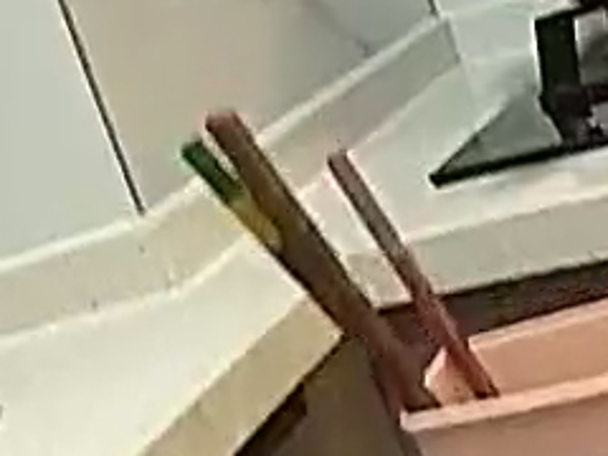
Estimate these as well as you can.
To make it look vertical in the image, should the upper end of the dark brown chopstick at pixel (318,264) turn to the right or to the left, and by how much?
turn it 36 degrees to the right

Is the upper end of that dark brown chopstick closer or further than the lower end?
closer

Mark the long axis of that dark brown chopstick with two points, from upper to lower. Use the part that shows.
(210,114) and (427,413)

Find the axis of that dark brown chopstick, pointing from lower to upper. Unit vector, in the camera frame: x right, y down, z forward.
[-0.57, -0.79, -0.20]

